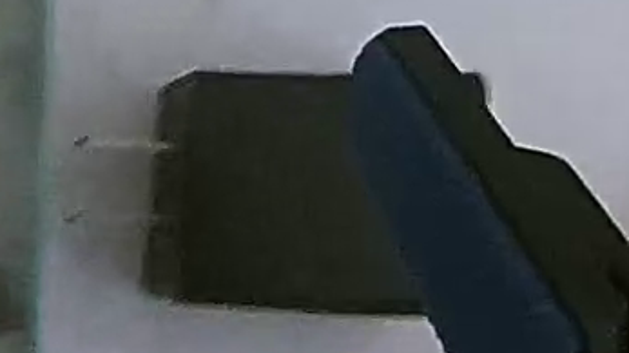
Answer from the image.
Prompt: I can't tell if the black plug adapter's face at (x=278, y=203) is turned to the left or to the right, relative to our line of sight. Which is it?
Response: to the right

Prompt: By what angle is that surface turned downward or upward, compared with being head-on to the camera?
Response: 0 degrees

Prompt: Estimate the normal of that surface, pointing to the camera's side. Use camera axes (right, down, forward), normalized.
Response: [0.35, -0.02, -0.94]

